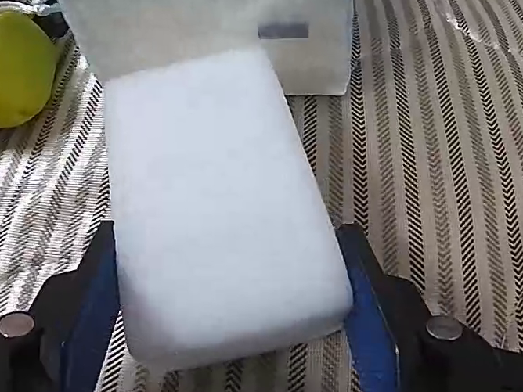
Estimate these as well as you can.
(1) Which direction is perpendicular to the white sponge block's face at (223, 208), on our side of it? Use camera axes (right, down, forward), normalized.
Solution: [-0.05, -0.48, -0.88]
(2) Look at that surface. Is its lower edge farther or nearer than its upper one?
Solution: nearer
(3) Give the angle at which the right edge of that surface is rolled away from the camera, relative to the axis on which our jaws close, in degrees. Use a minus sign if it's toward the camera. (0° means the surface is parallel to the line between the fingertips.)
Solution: -6
